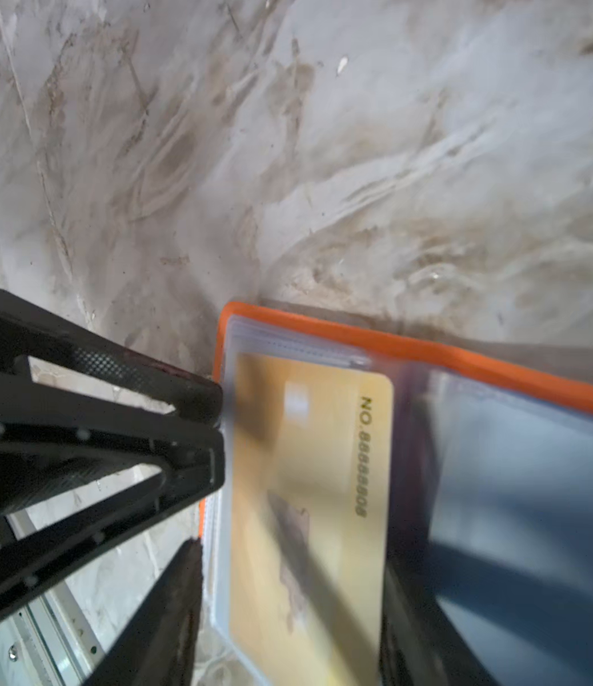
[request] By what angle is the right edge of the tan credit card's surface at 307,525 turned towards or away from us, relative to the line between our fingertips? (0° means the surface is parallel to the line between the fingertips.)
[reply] Towards us by 44°
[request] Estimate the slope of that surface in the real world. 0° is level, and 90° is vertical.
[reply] 6°
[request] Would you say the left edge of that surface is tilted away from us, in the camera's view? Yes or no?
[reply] Yes
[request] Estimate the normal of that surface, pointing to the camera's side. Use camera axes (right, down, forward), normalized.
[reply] (-0.67, 0.04, -0.74)
